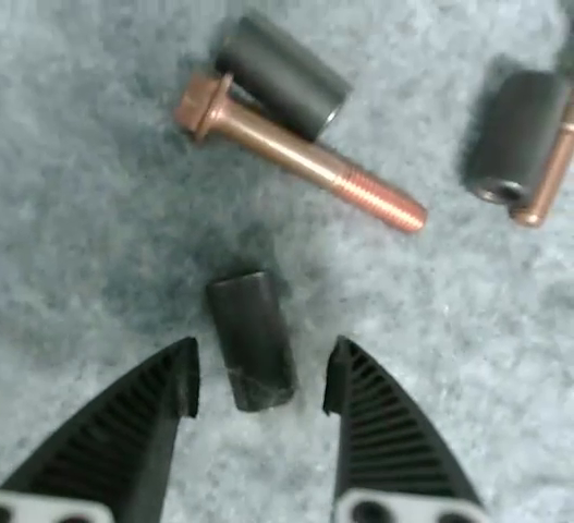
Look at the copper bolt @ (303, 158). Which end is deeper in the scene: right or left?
right
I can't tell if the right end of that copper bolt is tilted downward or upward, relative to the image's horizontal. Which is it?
down
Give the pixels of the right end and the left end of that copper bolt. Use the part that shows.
(425, 222) and (183, 93)
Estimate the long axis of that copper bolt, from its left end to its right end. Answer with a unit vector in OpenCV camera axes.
[0.85, 0.39, 0.35]
